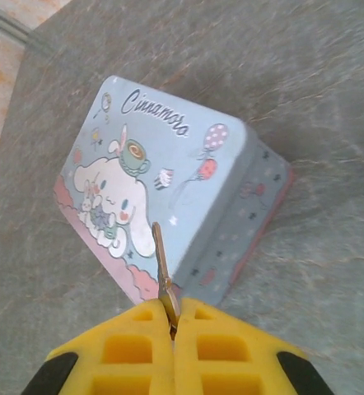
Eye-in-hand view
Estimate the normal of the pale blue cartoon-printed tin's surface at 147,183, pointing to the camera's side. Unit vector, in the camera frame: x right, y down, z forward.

x=-0.64, y=-0.22, z=-0.74

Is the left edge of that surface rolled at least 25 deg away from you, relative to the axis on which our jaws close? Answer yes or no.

Yes

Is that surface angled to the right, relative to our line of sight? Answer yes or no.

No

